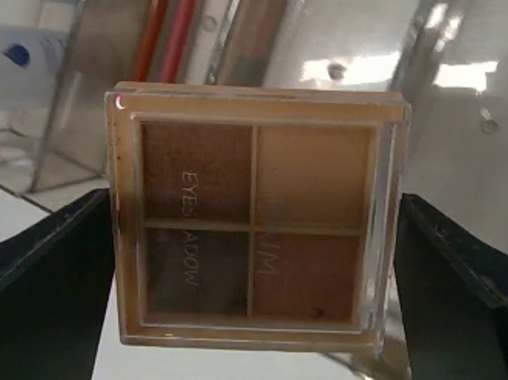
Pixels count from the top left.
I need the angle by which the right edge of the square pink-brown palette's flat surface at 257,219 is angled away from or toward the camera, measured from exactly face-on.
toward the camera by 3 deg

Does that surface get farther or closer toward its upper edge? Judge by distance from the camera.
closer

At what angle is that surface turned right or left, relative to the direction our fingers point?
0 deg

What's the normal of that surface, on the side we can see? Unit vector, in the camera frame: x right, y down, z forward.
[-0.05, 0.40, -0.92]

